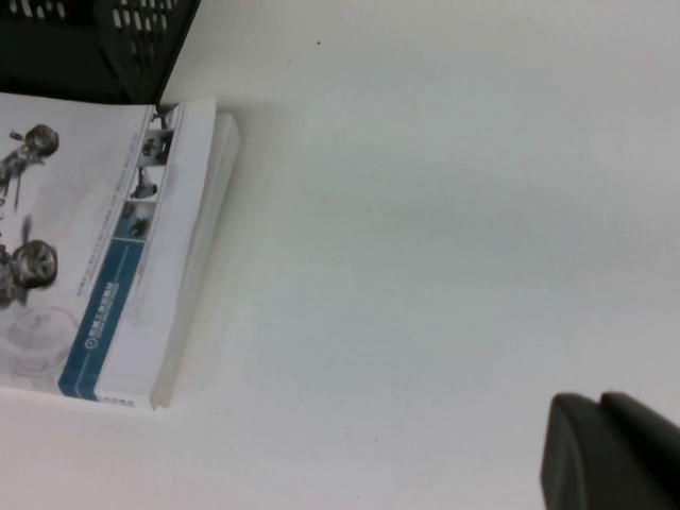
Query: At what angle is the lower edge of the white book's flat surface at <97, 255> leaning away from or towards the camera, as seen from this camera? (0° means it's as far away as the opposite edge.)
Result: 27 deg towards the camera
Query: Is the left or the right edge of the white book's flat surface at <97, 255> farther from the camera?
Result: the left edge
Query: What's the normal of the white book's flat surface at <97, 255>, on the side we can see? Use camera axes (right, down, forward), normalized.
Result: x=-0.07, y=-0.42, z=-0.91
